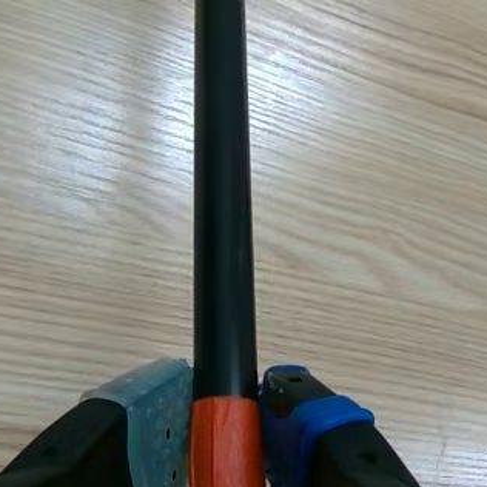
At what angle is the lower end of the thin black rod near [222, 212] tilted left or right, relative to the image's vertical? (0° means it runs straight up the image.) 0 degrees
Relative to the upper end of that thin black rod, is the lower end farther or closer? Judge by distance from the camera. Closer
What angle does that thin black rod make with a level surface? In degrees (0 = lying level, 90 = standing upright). 14 degrees
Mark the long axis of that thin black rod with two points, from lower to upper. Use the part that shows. [223, 397] and [221, 0]
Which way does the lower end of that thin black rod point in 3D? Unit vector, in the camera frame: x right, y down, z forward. [0.01, 0.91, -0.42]
